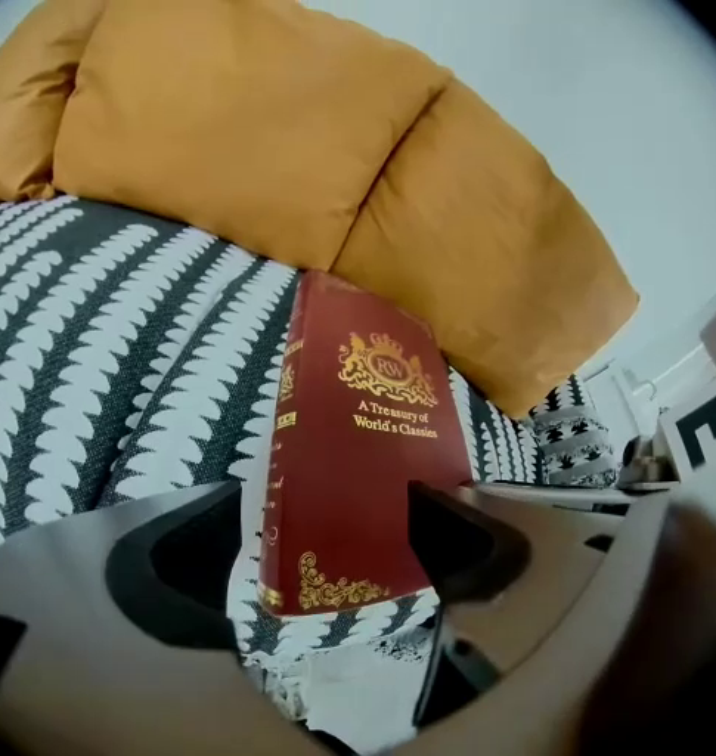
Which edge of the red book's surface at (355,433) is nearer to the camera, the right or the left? the left edge
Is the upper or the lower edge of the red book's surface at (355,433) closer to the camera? the lower edge
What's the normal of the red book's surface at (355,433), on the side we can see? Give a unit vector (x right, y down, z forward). x=0.50, y=-0.48, z=-0.72
